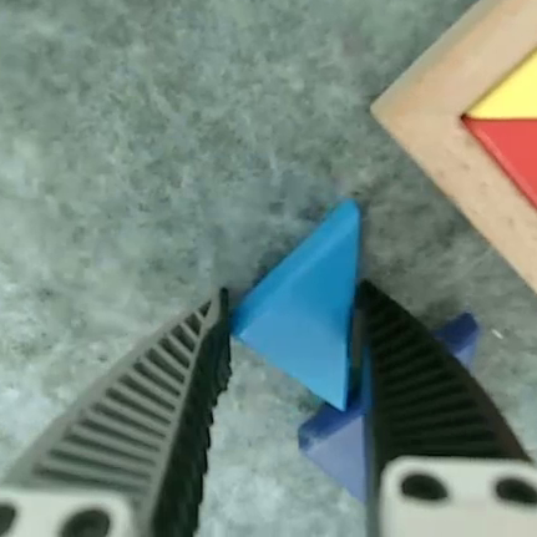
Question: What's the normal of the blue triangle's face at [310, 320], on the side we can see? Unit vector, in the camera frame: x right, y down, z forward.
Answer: (0.08, 0.50, -0.86)

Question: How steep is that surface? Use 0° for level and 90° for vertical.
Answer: 4 deg

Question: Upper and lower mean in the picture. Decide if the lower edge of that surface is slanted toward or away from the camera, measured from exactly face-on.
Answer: away from the camera

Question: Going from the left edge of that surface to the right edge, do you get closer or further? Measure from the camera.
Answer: further

